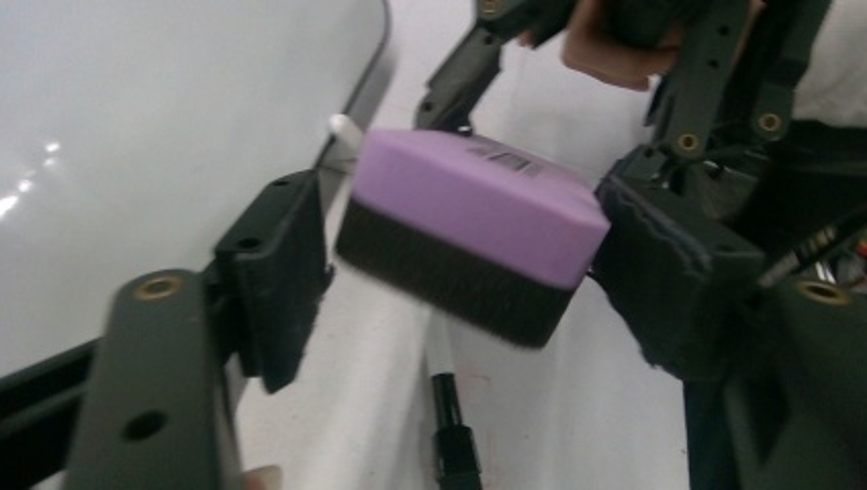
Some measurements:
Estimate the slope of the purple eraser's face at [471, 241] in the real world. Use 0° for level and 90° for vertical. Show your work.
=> Normal (right, down, forward): x=-0.25, y=0.19, z=-0.95
Up: x=0.17, y=-0.52, z=-0.83
Result: 49°
